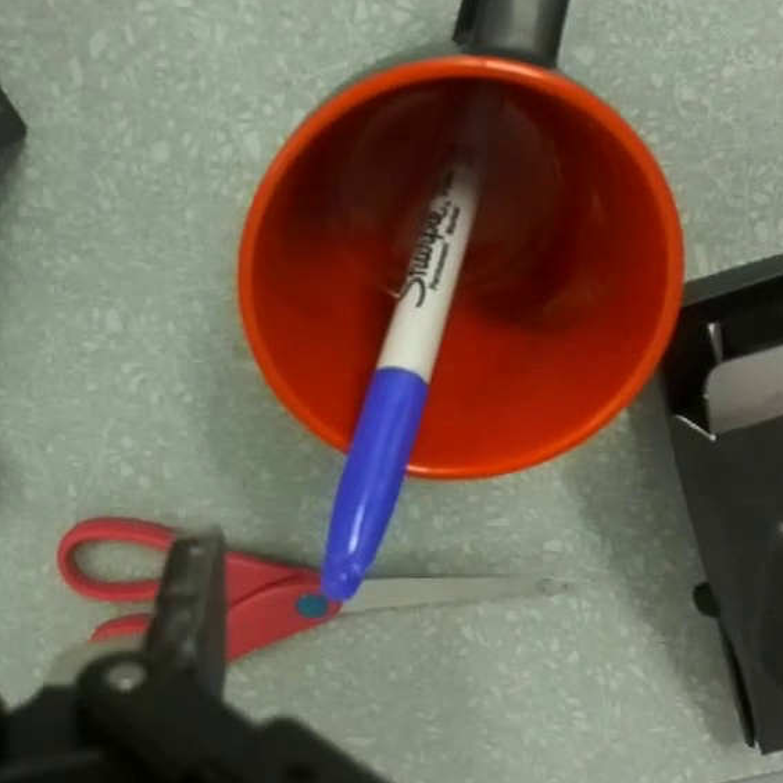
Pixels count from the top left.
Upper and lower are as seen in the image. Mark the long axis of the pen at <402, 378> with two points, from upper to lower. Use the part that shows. <471, 146> and <335, 600>
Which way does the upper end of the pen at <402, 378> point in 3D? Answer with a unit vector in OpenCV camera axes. (0.26, -0.86, 0.44)
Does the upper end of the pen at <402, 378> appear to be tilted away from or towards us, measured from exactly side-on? away from us
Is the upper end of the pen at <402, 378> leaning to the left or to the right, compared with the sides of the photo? to the right
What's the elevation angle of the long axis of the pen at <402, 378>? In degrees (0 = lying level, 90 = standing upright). 50°
